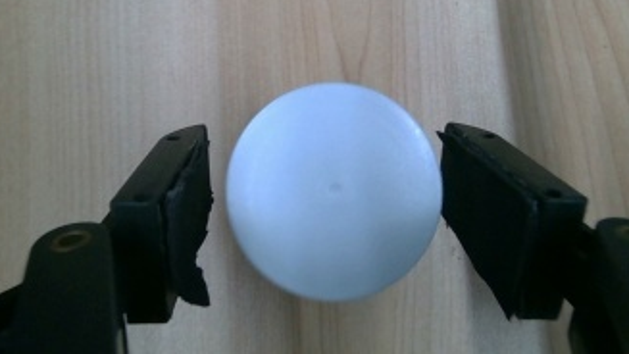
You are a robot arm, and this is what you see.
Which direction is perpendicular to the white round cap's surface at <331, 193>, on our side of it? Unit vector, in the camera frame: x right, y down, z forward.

(0.06, 0.05, -1.00)

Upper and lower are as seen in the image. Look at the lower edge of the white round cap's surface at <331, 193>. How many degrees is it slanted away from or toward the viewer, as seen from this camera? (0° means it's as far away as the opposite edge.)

5 degrees away from the viewer

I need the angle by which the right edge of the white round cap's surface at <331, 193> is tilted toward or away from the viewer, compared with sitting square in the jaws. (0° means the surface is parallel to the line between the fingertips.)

0 degrees

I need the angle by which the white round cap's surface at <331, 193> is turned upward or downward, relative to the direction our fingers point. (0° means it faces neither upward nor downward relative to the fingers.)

22 degrees upward

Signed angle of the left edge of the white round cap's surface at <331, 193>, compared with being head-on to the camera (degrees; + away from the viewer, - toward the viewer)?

-6

